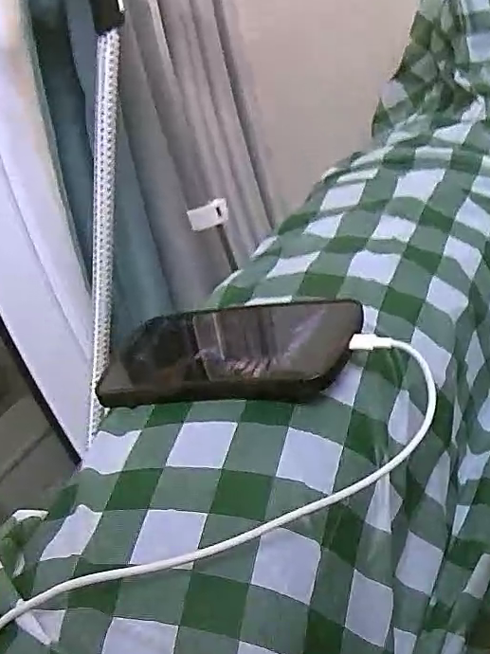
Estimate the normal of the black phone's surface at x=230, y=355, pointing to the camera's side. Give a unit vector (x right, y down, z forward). x=-0.28, y=-0.83, z=-0.49
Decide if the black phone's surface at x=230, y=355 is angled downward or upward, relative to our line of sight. upward
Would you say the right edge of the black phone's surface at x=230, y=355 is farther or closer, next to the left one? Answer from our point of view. closer
